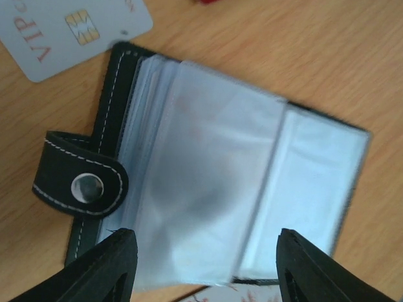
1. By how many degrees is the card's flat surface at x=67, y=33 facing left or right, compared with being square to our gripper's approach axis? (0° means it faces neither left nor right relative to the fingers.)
22 deg right.
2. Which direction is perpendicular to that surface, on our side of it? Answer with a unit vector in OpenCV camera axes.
(0.34, 0.17, -0.93)
